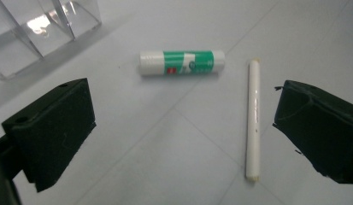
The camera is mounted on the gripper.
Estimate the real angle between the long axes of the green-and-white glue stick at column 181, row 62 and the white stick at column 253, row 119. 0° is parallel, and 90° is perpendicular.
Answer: 70 degrees
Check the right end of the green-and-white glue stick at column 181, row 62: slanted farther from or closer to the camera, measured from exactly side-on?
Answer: Farther
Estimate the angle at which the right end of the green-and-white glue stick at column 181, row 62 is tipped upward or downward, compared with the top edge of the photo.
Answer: 1 degree up
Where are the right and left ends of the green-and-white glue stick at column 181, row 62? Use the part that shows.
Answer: column 224, row 61 and column 139, row 63
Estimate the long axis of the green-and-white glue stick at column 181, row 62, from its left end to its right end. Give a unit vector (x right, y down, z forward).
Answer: x=0.97, y=-0.06, z=0.23
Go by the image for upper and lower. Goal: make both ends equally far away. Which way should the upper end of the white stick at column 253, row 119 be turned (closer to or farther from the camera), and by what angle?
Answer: Turn it 27 degrees closer to the camera
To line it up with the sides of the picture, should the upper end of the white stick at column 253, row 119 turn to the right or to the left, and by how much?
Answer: Turn it 1 degree left
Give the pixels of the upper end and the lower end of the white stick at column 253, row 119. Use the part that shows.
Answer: column 254, row 59 and column 253, row 181
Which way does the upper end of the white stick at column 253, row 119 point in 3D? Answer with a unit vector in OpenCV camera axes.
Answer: x=0.20, y=-0.87, z=0.45
